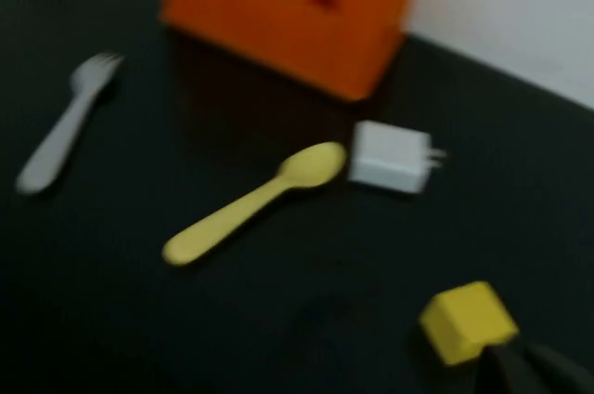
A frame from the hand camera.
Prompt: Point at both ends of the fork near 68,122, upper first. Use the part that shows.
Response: 108,48 and 29,197

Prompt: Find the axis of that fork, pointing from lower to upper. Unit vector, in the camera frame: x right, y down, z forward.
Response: x=0.12, y=-0.75, z=0.65

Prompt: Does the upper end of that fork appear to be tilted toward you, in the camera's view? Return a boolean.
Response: false

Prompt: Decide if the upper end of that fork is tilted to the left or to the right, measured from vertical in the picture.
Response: right

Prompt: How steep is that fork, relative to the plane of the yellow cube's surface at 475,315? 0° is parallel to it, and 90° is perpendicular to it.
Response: 3 deg

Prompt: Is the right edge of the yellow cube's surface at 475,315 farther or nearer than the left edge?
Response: farther

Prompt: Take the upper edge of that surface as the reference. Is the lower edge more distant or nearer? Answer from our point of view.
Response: nearer

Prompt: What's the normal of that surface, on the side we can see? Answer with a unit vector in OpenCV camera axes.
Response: x=0.16, y=-0.58, z=-0.80

